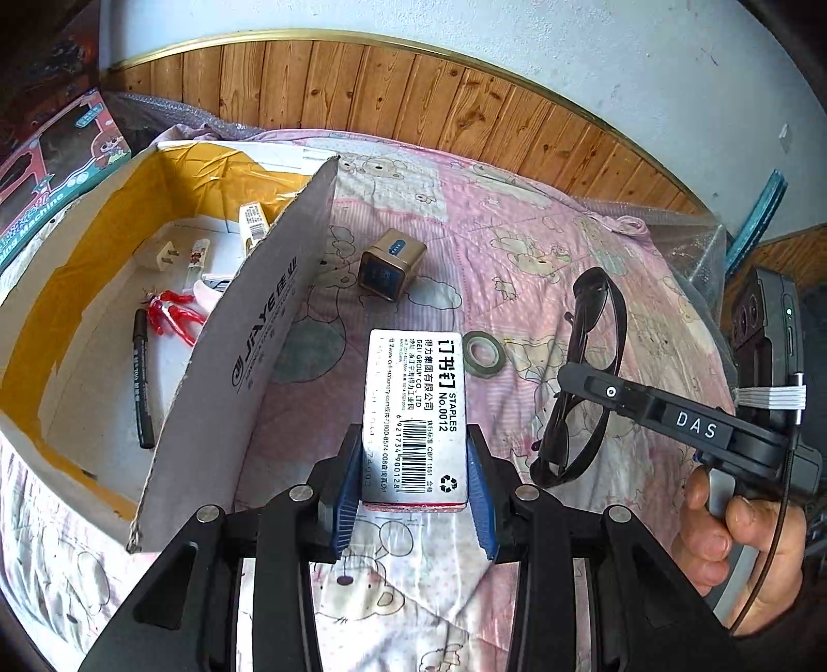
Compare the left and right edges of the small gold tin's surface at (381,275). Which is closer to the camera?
right
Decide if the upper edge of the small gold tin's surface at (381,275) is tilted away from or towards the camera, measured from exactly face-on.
towards
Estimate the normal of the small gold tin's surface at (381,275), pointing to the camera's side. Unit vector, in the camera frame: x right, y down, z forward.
[-0.41, 0.63, -0.66]
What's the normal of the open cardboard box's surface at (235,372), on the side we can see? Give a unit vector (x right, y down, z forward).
[0.96, 0.25, 0.14]
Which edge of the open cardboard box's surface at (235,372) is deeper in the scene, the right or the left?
right
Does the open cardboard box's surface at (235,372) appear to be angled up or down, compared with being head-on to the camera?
down
